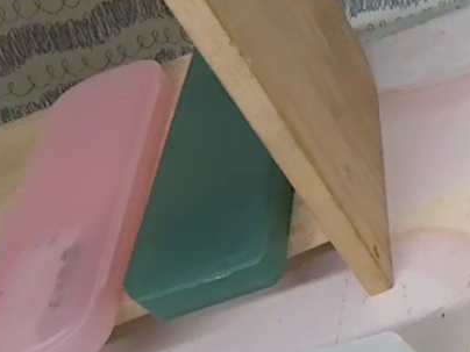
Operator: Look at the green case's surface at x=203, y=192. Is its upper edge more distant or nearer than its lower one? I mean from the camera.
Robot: More distant
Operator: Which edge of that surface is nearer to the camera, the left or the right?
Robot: Right
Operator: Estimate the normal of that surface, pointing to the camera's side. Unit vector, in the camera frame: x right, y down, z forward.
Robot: (-0.52, -0.64, -0.57)
